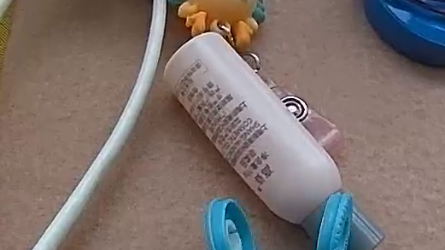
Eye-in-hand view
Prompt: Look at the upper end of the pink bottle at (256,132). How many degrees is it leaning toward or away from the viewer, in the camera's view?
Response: 13 deg away

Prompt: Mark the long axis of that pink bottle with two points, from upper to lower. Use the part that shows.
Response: (183,45) and (329,219)

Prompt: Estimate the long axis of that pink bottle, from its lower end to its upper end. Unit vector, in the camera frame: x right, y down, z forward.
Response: (-0.61, -0.74, 0.27)

